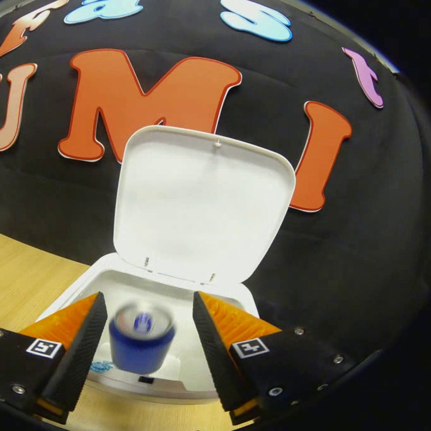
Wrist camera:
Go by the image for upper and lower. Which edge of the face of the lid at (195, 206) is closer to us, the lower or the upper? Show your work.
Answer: Normal (right, down, forward): x=0.08, y=0.40, z=-0.91
Result: Upper
